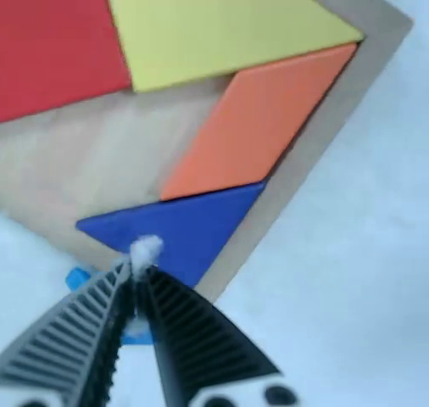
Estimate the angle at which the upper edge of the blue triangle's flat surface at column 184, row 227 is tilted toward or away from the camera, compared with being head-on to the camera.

Toward the camera by 23 degrees.

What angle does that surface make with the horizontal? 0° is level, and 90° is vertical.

3 degrees.

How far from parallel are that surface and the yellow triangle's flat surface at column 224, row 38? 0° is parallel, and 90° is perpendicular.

5 degrees.

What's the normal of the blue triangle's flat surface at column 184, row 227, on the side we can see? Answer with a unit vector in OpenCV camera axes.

[0.06, 0.33, -0.94]

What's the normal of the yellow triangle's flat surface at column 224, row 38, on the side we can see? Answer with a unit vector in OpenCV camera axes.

[0.05, 0.24, -0.97]

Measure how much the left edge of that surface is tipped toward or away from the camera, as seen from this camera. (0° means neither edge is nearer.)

Toward the camera by 4 degrees.

